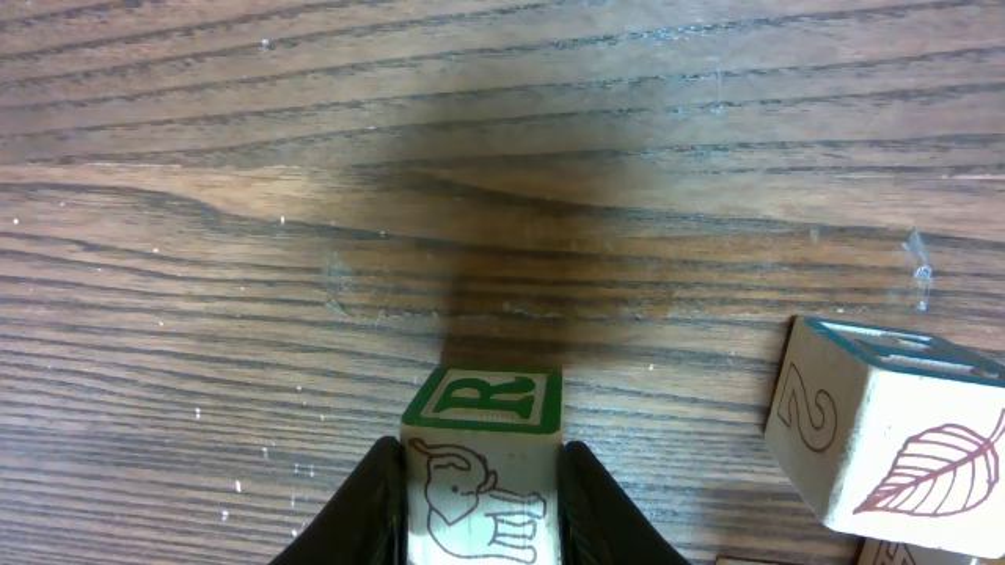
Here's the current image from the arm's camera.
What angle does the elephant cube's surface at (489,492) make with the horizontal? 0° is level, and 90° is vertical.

7°.

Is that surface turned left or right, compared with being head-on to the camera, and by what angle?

Left by 5°.

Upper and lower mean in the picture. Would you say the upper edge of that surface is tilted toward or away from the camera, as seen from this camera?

Toward the camera.

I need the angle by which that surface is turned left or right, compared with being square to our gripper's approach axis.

Left by 3°.

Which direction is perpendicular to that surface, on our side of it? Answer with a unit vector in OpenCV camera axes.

[-0.05, 0.11, -0.99]

